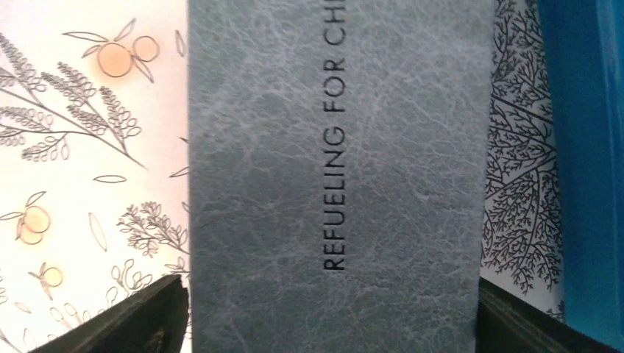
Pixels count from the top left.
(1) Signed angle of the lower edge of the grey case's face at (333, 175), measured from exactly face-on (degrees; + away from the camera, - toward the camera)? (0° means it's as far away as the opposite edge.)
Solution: 4
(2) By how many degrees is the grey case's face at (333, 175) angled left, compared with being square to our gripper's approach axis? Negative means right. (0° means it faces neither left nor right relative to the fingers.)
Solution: -1
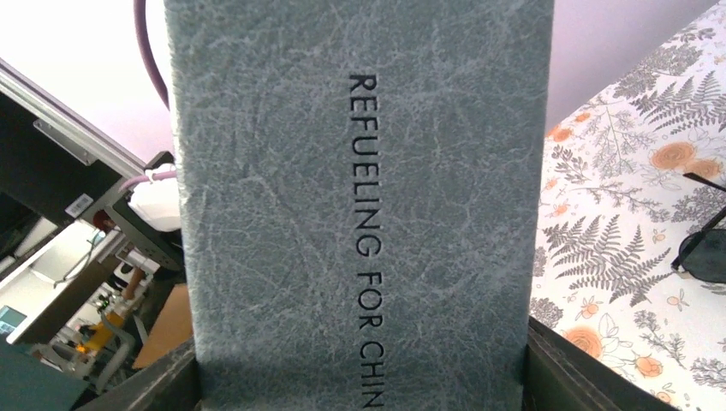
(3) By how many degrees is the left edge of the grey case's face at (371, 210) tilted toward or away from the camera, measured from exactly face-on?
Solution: 5 degrees toward
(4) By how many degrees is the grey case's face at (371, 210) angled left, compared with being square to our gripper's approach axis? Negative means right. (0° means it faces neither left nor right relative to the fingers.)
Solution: -6
